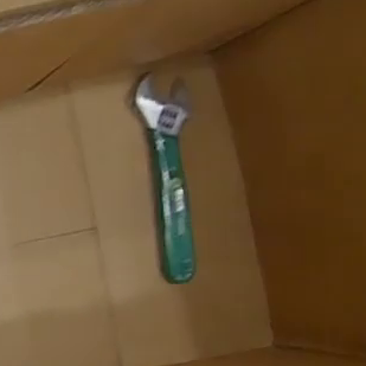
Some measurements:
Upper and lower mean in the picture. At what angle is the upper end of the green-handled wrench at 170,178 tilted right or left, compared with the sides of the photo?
Left by 6°.

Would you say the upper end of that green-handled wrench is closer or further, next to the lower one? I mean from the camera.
Further.

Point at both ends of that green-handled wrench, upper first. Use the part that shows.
157,72 and 179,282

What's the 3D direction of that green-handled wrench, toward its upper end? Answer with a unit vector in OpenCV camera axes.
x=-0.11, y=-0.98, z=0.13

